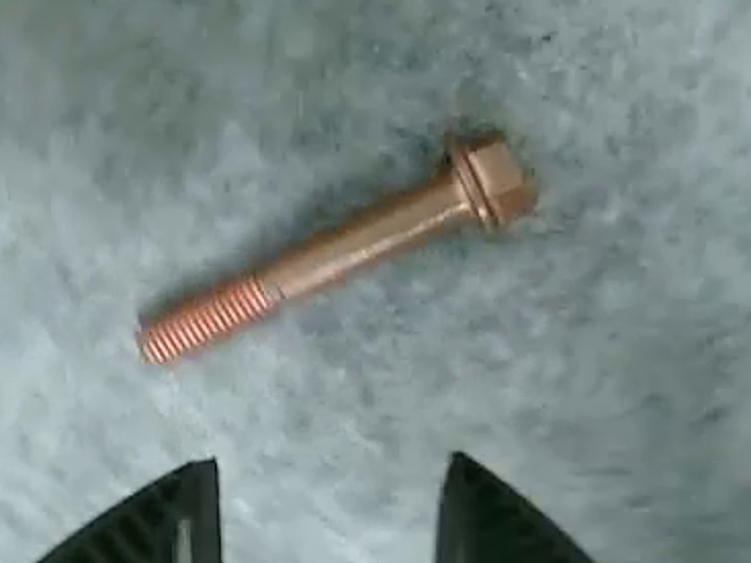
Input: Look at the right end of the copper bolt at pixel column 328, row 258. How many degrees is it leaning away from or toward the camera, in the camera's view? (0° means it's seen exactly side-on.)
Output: 17 degrees toward
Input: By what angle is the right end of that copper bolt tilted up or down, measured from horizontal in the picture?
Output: 27 degrees up
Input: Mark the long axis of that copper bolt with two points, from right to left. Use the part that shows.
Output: column 523, row 161 and column 141, row 352
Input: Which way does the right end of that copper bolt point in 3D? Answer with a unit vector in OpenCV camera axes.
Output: [0.87, -0.42, -0.25]
